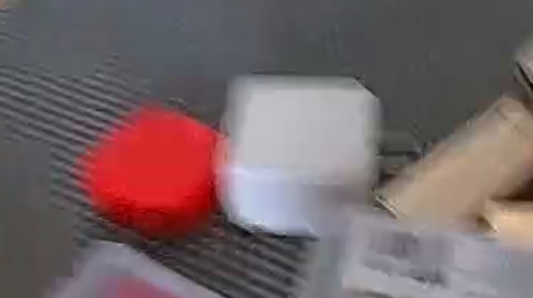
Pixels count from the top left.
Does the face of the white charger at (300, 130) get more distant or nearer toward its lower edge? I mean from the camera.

nearer

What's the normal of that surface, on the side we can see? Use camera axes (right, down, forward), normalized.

(-0.02, -0.72, -0.69)

